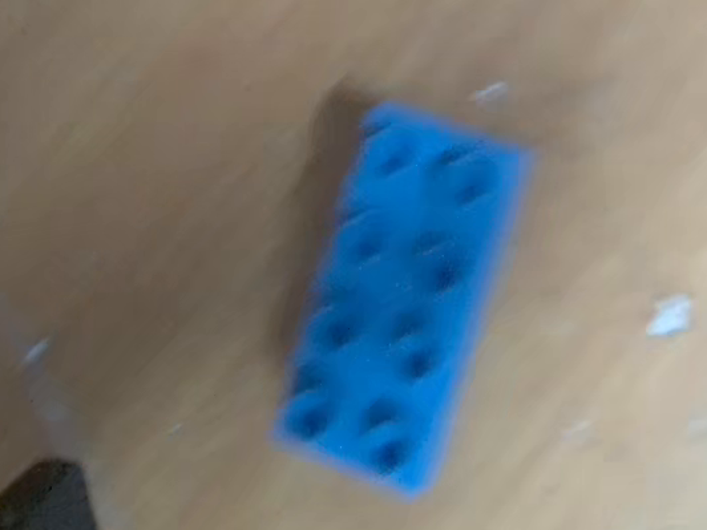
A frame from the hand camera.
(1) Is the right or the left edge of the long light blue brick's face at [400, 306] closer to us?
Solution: right
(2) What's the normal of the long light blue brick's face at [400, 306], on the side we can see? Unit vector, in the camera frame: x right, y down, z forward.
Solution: [-0.39, 0.09, -0.92]
